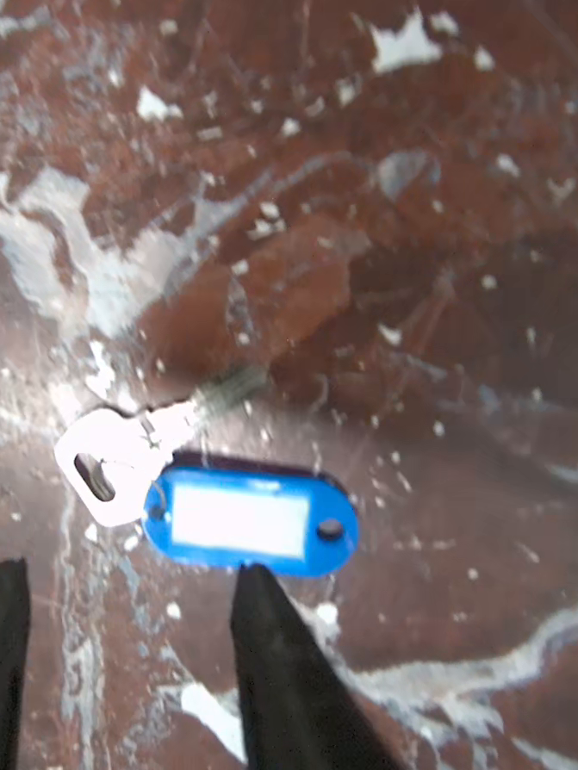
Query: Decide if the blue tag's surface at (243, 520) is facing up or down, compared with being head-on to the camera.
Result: down
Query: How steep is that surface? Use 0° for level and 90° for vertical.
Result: 3 degrees
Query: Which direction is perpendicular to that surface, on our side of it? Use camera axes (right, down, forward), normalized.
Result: (0.09, 0.34, -0.94)
